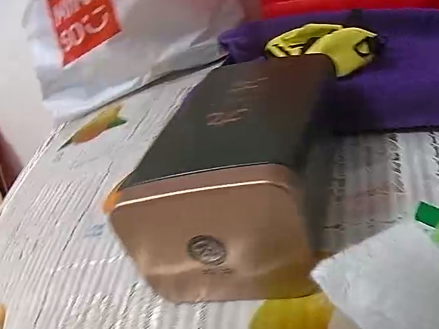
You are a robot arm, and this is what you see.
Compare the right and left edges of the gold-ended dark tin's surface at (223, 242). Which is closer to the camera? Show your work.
Normal (right, down, forward): (-0.27, 0.56, -0.79)
Result: the right edge

